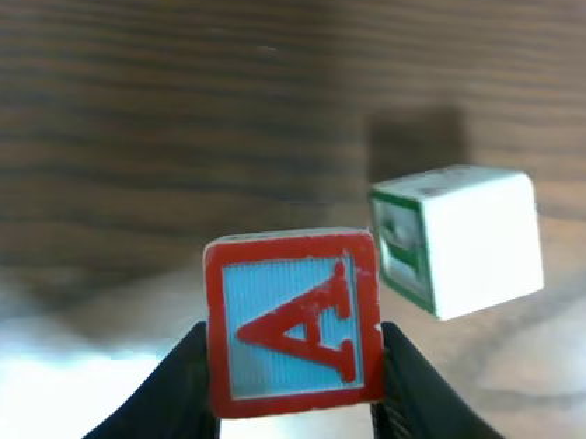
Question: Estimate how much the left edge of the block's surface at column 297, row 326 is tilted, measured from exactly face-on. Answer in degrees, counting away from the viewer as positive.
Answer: -4

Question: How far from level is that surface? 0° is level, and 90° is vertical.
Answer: 18°.

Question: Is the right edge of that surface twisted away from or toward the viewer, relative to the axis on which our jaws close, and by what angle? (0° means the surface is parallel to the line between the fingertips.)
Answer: 4° away.

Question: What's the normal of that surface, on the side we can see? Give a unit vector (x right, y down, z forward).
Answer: x=0.06, y=-0.07, z=-1.00

